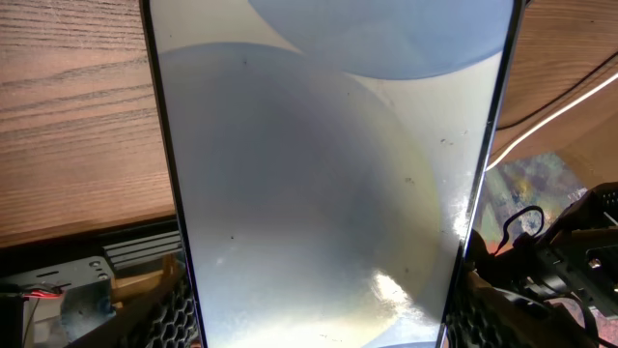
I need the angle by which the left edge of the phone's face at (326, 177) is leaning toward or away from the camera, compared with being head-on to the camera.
toward by 3 degrees
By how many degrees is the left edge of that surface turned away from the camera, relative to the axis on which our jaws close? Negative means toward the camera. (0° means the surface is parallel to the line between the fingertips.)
0
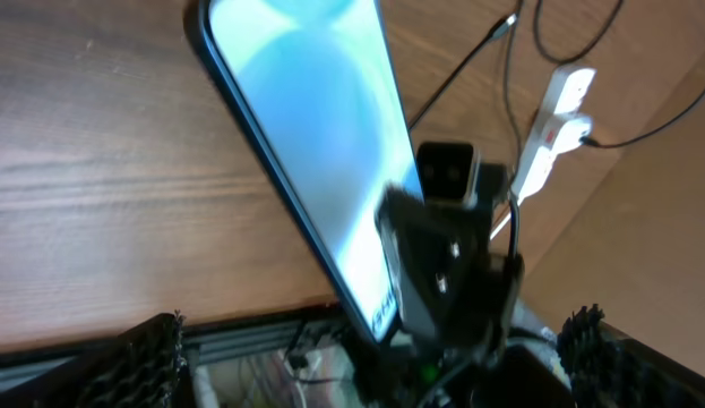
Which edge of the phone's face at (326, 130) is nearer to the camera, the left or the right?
left
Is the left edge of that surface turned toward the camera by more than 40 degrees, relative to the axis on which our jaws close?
yes
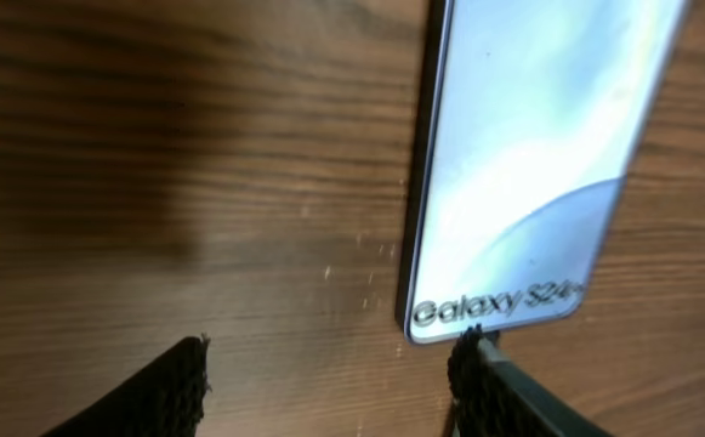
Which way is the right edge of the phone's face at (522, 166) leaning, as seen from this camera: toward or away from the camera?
away
